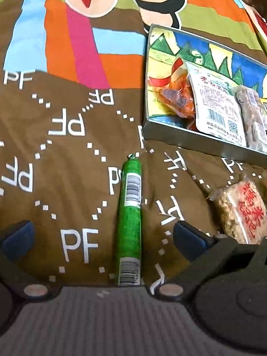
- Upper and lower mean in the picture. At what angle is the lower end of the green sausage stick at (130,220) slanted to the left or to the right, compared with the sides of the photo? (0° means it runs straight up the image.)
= 2° left
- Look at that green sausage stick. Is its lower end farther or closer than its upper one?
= Closer
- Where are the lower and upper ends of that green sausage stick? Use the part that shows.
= (127,286) and (131,154)
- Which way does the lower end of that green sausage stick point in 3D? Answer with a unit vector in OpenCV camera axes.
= (-0.01, 0.77, -0.64)
